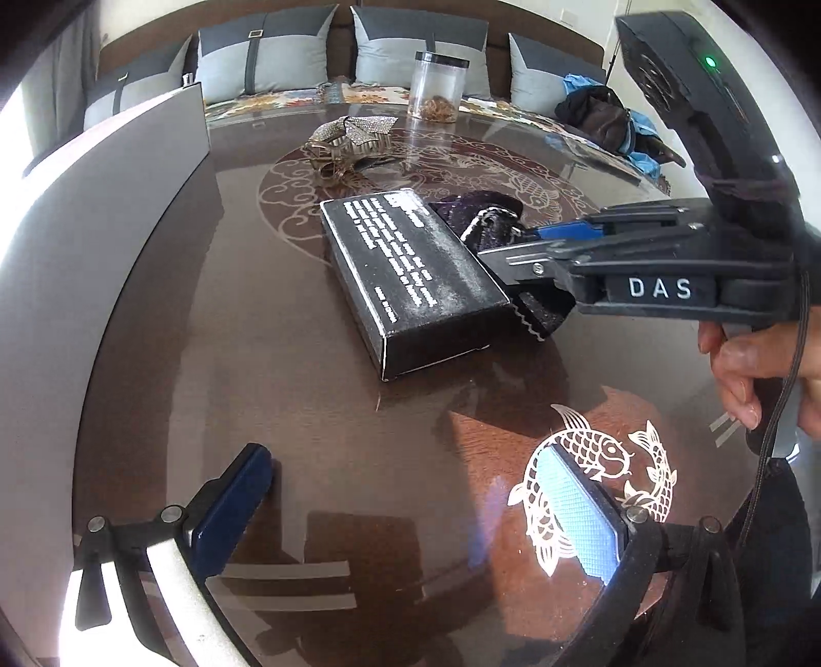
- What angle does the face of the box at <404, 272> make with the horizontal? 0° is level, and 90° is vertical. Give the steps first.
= Normal (right, down, forward): (0.10, -0.58, -0.81)
Up: (0.14, -0.59, -0.79)
Result: 2 degrees
